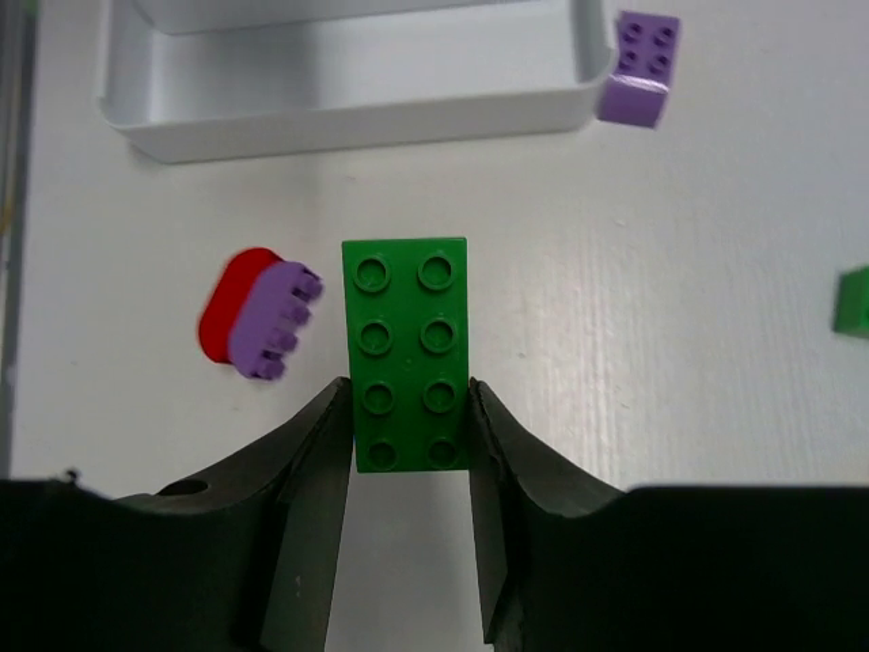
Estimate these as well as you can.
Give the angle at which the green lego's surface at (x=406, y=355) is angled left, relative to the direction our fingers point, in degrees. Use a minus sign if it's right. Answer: -6
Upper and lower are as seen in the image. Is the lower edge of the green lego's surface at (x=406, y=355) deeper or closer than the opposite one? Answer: deeper
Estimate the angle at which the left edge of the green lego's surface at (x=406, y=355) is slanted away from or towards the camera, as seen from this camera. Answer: 1 deg towards
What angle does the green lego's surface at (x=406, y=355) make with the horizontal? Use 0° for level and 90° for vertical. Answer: 18 deg
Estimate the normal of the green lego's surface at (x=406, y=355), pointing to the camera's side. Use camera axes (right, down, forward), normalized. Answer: [0.08, 0.12, -0.99]
